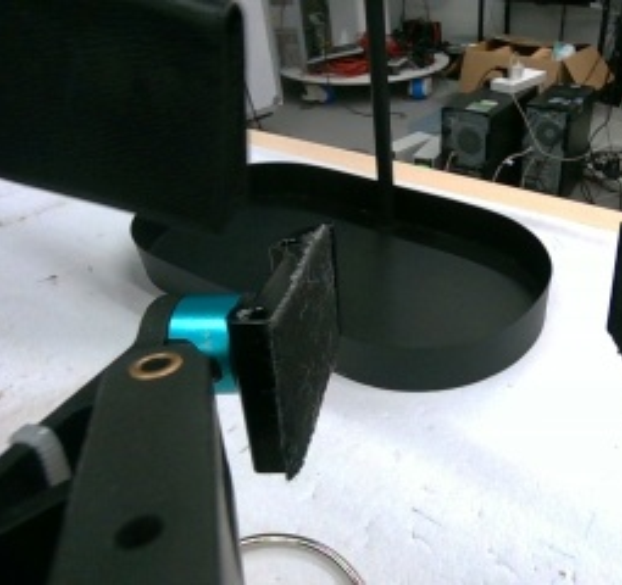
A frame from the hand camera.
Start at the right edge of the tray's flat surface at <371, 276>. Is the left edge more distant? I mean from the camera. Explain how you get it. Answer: Normal (right, down, forward): x=-0.15, y=-0.80, z=-0.58
Result: yes
